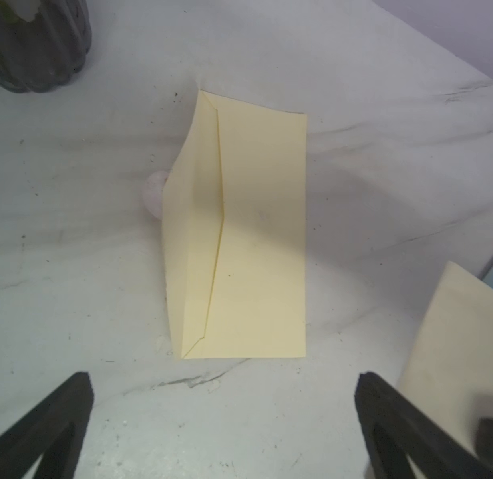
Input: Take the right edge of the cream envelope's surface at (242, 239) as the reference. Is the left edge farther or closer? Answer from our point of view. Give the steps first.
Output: Normal (right, down, forward): [0.33, -0.14, -0.93]
Result: closer
